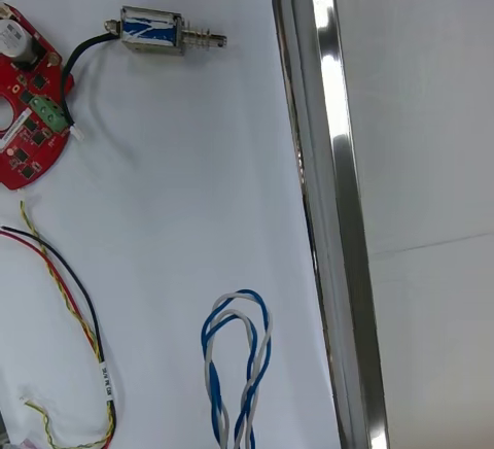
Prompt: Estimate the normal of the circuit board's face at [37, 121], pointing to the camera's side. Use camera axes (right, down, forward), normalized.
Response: x=0.09, y=0.04, z=-1.00

